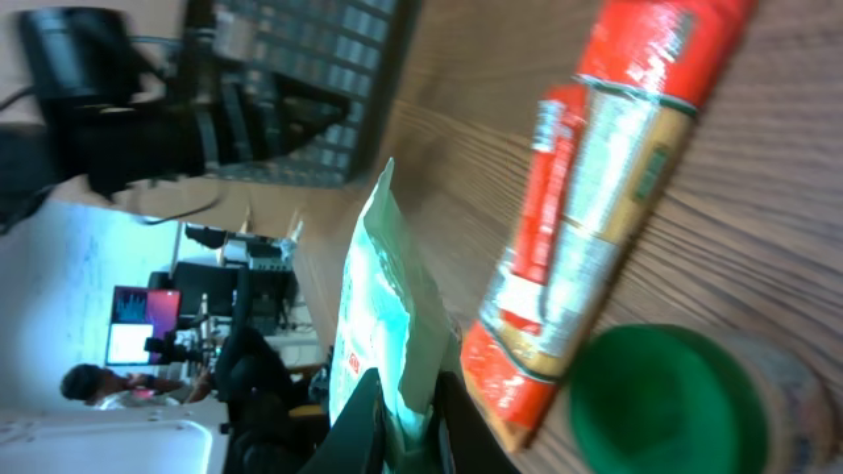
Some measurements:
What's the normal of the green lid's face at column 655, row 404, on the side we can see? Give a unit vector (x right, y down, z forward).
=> (-0.86, -0.08, -0.50)
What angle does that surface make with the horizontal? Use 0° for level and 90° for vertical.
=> 4 degrees.
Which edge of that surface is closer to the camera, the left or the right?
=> Right.
